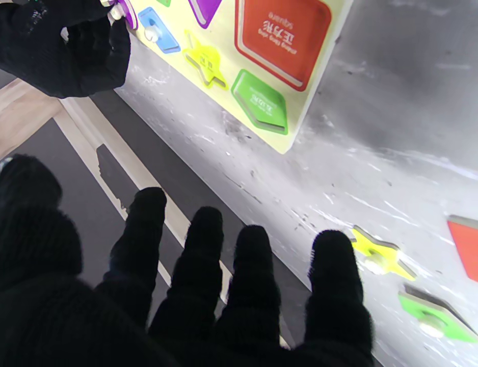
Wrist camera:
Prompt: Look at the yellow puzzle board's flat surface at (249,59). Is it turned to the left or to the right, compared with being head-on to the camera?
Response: left

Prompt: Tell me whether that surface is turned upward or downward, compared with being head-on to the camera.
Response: down

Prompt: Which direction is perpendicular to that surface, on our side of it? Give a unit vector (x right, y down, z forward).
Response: x=-0.69, y=0.64, z=-0.34

